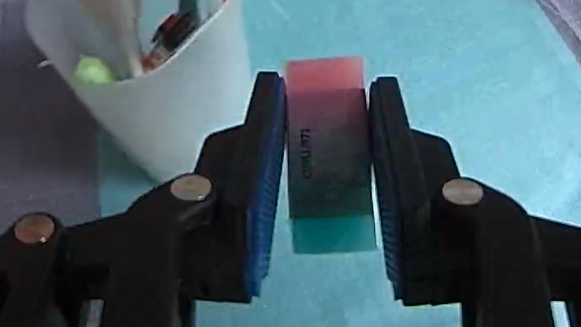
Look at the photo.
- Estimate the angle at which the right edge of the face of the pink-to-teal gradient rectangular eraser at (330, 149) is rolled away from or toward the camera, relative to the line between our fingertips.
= toward by 5°
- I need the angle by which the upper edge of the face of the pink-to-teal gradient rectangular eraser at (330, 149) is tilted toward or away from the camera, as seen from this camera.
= away by 4°
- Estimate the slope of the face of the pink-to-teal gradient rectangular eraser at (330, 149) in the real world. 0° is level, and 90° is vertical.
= 20°
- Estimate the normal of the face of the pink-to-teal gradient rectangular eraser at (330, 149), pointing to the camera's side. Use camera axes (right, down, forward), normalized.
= x=-0.15, y=-0.05, z=-0.99
